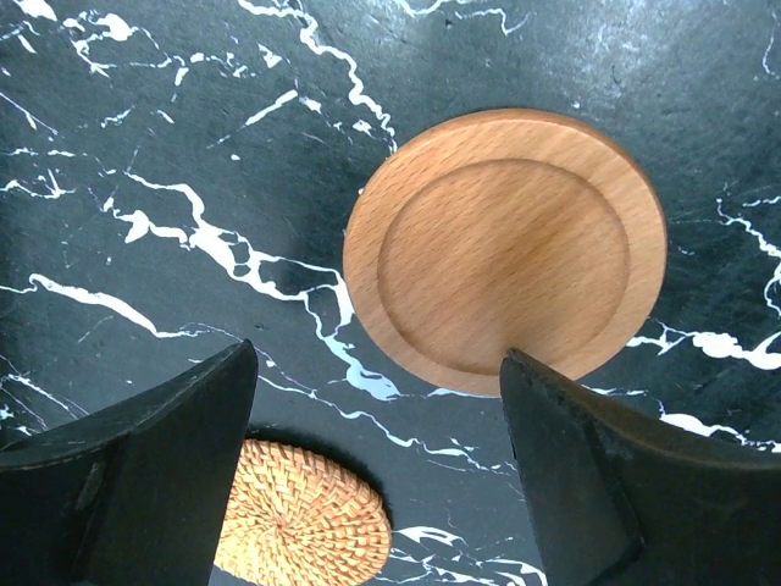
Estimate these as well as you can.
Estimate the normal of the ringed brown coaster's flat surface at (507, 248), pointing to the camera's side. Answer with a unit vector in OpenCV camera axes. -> x=-0.14, y=0.50, z=-0.85
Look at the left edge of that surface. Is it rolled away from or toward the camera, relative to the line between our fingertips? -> Away.
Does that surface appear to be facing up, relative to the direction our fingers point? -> Yes.
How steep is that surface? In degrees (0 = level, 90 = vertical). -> 1 degree.
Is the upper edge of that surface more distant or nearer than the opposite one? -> Nearer.
